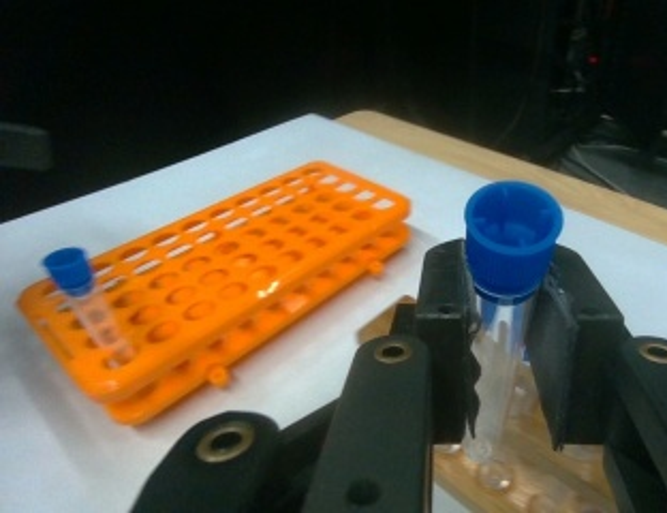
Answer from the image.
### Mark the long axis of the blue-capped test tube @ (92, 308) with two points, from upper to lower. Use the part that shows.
(56, 251) and (125, 363)

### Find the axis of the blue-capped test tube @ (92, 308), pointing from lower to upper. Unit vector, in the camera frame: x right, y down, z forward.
x=-0.03, y=-0.72, z=-0.70

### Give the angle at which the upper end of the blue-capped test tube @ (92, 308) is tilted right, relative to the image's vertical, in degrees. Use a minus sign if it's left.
-32

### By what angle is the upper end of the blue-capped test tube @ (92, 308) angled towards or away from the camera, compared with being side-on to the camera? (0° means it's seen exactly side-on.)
44 degrees towards the camera

